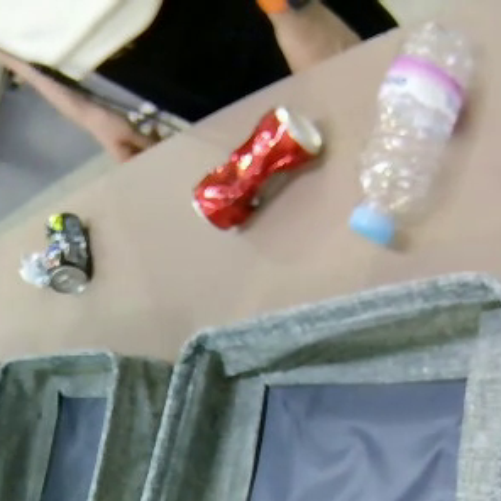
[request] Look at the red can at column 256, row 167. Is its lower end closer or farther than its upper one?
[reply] Farther
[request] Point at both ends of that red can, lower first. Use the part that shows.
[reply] column 205, row 219 and column 306, row 117
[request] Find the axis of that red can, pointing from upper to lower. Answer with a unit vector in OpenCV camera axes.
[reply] (-0.65, 0.58, 0.49)
